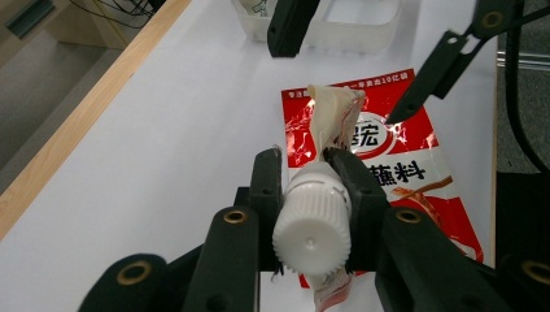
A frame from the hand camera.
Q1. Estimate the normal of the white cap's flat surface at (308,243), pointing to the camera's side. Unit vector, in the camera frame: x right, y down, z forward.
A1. x=-0.08, y=0.22, z=-0.97

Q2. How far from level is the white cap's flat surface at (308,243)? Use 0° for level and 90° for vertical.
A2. 43 deg.

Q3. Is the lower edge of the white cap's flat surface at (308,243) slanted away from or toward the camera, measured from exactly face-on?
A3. Away from the camera.

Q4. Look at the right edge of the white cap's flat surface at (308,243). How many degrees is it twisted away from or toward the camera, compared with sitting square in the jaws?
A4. 5 deg toward the camera.

